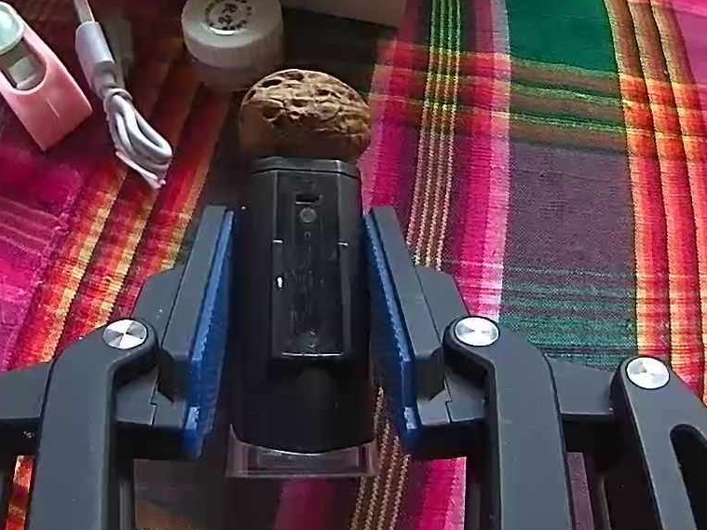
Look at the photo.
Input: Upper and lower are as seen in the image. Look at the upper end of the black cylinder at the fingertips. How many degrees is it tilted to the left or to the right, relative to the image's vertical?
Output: right by 1 deg
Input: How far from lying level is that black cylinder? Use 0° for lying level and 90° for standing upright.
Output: 3 deg
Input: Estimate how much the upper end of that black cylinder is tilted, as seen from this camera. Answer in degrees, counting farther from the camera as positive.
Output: 14
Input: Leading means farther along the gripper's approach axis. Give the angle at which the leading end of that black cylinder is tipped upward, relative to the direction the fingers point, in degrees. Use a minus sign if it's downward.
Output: 40
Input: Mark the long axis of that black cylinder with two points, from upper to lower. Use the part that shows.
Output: (304, 158) and (297, 453)
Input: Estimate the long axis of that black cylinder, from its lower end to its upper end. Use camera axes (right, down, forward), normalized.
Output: [-0.02, -0.96, 0.29]
